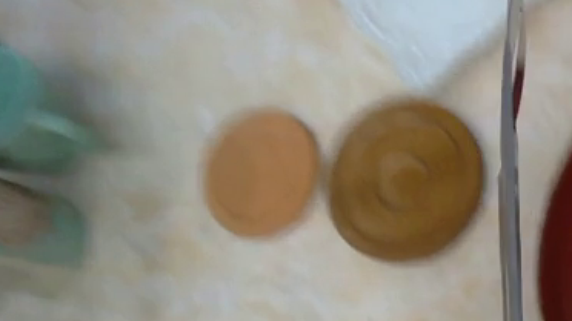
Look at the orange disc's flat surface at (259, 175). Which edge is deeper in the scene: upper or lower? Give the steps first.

Normal (right, down, forward): (-0.58, -0.29, -0.76)
Result: Upper.

